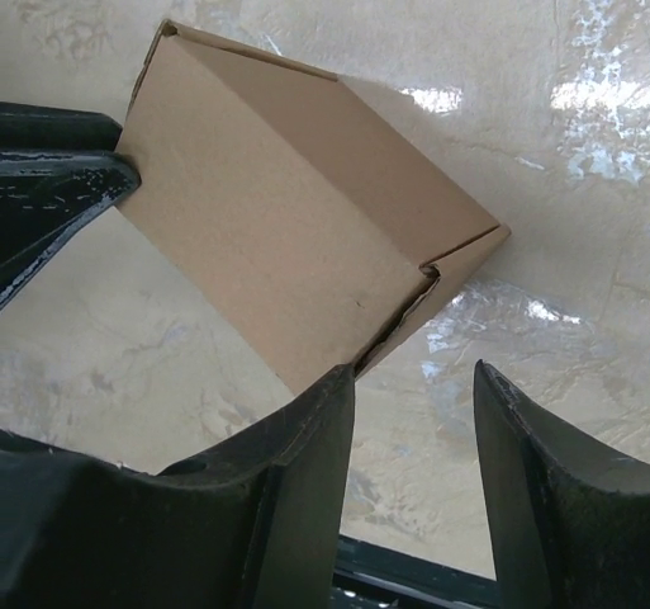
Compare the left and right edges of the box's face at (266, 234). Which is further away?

Left

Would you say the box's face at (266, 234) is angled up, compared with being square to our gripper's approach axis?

Yes

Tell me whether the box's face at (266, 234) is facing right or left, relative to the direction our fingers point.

Left

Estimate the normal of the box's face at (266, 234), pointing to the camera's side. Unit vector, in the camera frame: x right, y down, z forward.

x=-0.52, y=0.20, z=-0.83

